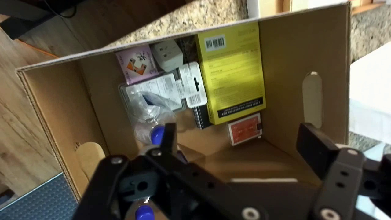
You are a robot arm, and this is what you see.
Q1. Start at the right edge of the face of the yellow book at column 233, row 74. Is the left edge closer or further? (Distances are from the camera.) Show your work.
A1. Normal (right, down, forward): x=0.29, y=0.26, z=-0.92
Result: Closer

